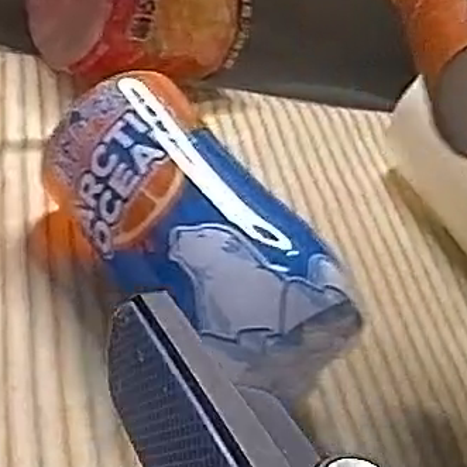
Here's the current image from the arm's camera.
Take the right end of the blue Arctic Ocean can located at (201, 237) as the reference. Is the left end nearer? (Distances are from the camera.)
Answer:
no
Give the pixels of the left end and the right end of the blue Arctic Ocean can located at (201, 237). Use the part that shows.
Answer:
(68, 109) and (330, 367)
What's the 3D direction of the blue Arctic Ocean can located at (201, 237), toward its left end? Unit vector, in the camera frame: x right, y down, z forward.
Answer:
x=-0.65, y=-0.60, z=0.47
